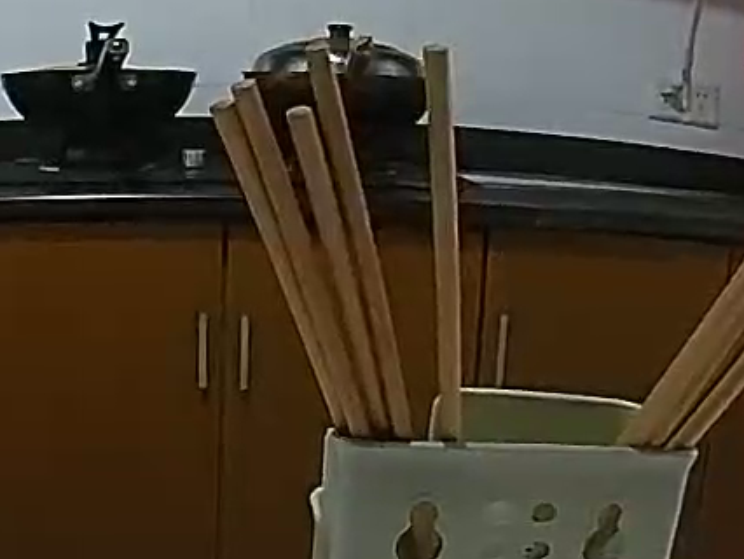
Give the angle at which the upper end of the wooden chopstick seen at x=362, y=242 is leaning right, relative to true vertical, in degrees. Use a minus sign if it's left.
-15

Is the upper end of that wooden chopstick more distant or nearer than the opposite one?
Nearer.

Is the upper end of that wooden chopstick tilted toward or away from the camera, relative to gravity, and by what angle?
18 degrees toward.

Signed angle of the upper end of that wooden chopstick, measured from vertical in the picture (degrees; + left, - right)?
13

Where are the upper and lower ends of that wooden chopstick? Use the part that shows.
x=314, y=46 and x=403, y=439

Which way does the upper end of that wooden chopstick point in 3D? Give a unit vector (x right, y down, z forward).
x=-0.18, y=-0.88, z=-0.43

